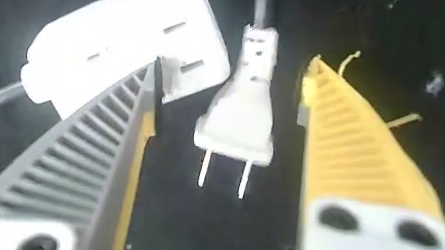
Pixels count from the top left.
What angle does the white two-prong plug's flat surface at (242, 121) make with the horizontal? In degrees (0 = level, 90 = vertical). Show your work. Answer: Normal (right, down, forward): [-0.08, 0.32, -0.94]
Up: [0.06, 0.41, -0.91]
Result: 10°
